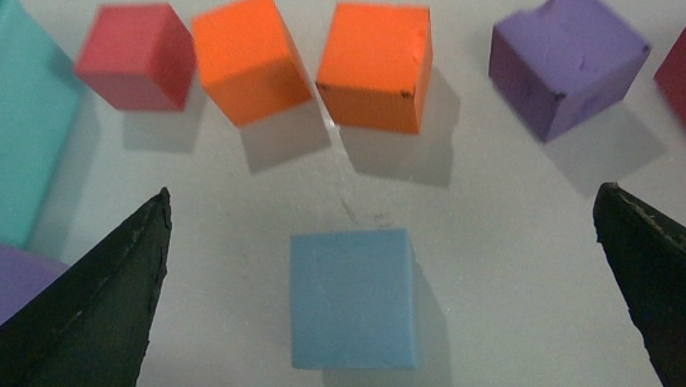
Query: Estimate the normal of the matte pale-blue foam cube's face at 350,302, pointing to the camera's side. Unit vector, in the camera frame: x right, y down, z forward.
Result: x=-0.18, y=-0.33, z=-0.93
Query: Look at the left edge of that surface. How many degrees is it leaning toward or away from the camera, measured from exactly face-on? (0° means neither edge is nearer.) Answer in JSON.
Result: {"direction": "away", "degrees": 10}
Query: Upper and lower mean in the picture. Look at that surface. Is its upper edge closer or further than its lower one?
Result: Further
